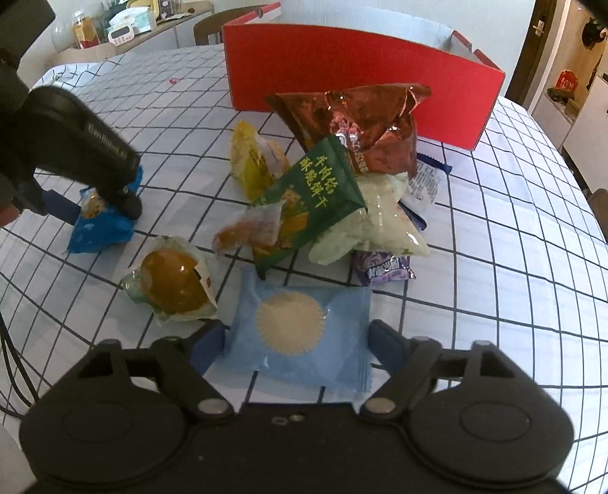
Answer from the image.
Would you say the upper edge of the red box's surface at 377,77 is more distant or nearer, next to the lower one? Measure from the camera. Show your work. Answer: Normal (right, down, forward): [-0.20, 0.87, -0.46]
Result: nearer
